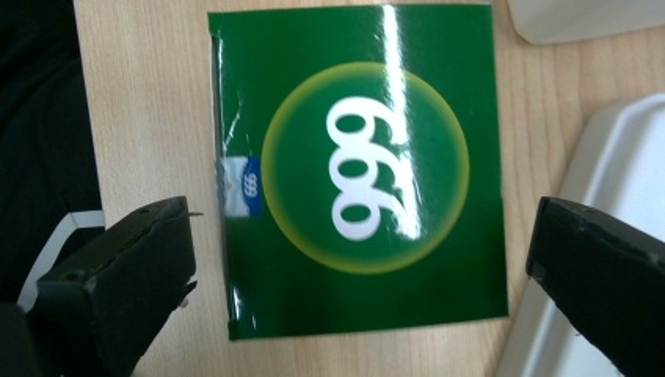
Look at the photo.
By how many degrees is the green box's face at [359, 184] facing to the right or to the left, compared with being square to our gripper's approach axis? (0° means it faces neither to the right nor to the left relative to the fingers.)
To the right by 2°.

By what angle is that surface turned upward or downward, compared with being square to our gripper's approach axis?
Upward by 17°.

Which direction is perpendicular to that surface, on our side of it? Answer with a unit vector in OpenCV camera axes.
x=0.05, y=0.02, z=-1.00

